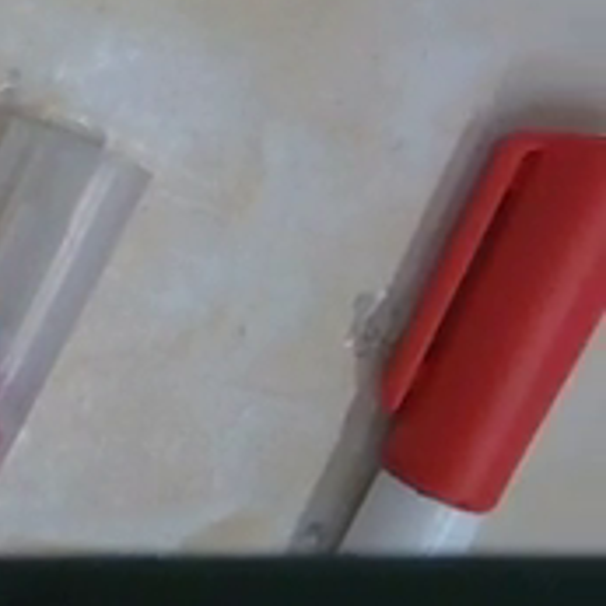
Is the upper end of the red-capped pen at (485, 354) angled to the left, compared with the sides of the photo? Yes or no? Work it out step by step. Ends: upper (572, 130); lower (401, 573)
Result: no
